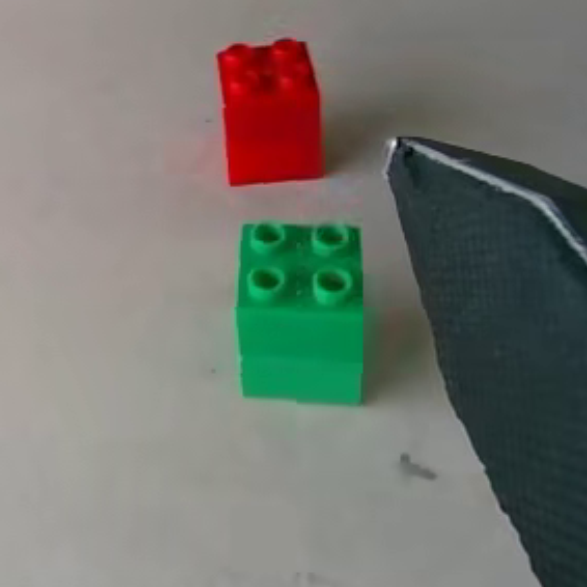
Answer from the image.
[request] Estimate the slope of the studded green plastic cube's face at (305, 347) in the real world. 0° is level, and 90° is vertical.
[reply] 80 degrees.
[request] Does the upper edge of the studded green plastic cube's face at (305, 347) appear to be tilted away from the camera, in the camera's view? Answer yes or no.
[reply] No.
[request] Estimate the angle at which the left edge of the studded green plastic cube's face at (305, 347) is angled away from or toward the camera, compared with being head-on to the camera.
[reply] Away from the camera by 4 degrees.
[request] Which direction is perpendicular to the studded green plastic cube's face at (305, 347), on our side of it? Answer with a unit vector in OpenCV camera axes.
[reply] (-0.05, 0.65, -0.75)
